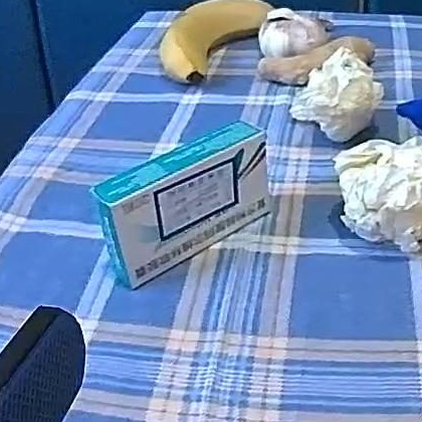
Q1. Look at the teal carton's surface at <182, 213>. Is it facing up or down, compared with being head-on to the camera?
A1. down

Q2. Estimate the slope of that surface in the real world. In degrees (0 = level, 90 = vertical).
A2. 87 deg

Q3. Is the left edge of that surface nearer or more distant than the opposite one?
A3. nearer

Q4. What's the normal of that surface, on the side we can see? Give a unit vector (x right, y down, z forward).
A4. [0.60, 0.40, -0.69]

